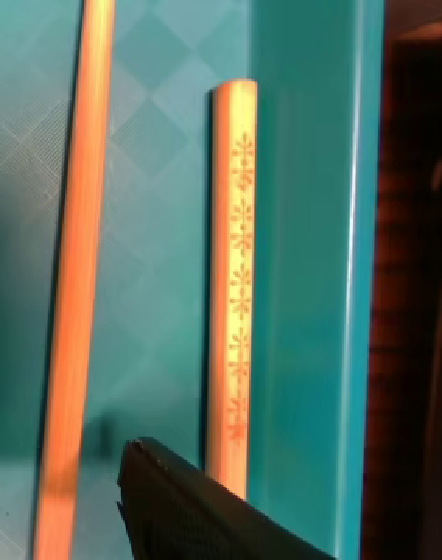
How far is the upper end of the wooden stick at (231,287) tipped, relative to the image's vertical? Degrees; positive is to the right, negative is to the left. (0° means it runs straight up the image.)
1
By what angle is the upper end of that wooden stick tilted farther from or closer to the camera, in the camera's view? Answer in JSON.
{"direction": "closer", "degrees": 6}
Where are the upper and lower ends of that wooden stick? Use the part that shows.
(235,80) and (226,495)
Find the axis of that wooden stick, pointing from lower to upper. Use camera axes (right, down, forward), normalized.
(0.02, -1.00, -0.08)
